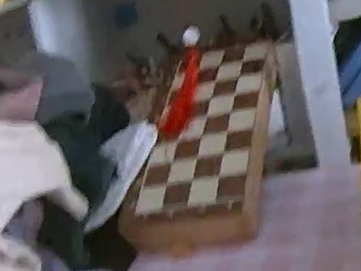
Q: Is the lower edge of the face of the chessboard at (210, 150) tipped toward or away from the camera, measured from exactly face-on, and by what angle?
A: 45° toward the camera
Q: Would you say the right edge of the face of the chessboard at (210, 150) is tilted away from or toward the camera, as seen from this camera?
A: Toward the camera
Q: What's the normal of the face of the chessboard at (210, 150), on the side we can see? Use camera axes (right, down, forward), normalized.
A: [-0.38, -0.68, -0.63]
